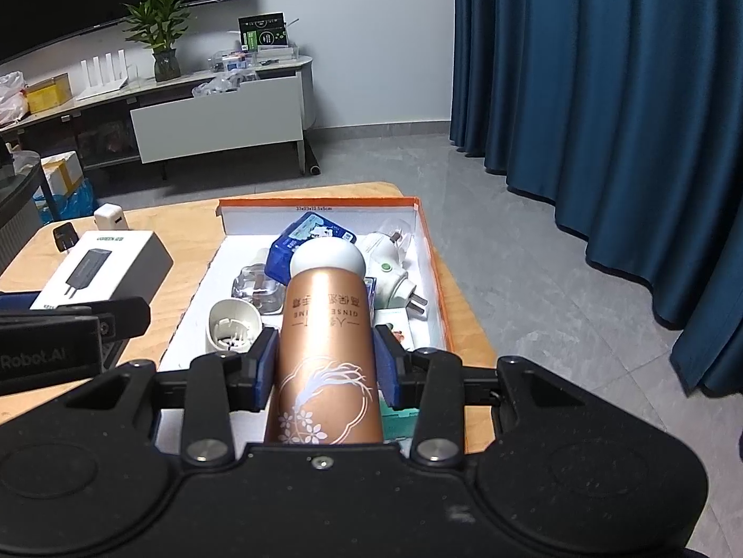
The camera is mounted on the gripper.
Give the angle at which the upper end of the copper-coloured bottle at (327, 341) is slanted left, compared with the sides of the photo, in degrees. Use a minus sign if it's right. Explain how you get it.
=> Ends: upper (327, 236); lower (327, 444)
Result: 0
